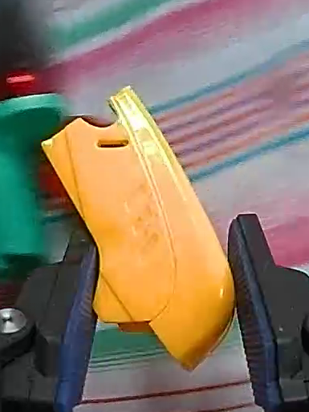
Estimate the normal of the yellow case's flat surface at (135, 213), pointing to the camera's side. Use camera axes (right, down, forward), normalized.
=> [-0.16, -0.34, -0.93]
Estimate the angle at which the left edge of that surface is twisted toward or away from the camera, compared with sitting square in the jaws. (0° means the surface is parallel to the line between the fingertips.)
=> away from the camera by 8 deg
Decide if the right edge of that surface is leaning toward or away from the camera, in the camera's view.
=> toward the camera
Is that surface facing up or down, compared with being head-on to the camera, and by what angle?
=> up by 20 deg
